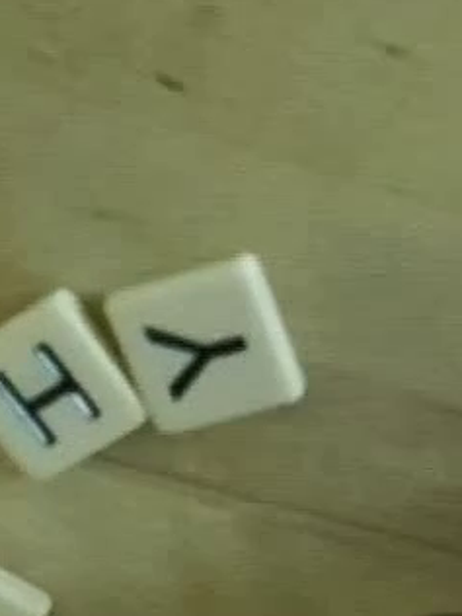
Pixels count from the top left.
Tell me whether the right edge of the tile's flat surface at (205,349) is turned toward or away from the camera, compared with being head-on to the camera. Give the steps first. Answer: Normal (right, down, forward): (-0.19, 0.34, -0.92)
Result: toward the camera
